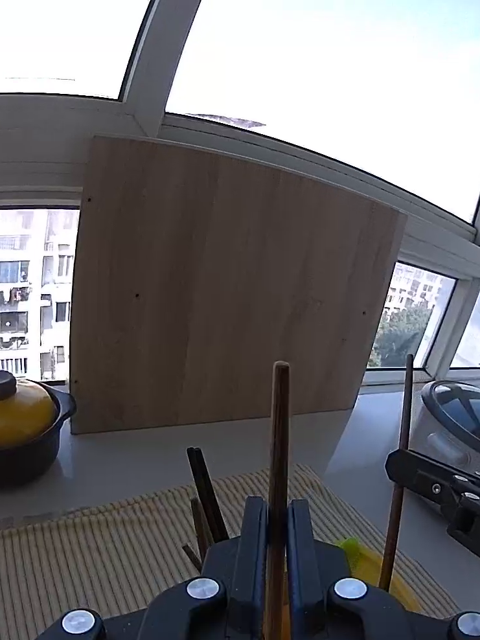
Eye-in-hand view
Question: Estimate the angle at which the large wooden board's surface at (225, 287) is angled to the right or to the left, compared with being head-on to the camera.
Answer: Right by 25°

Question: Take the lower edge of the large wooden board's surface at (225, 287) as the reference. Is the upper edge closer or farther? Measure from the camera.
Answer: Closer

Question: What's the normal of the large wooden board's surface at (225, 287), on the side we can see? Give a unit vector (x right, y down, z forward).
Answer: (0.44, 0.29, -0.85)

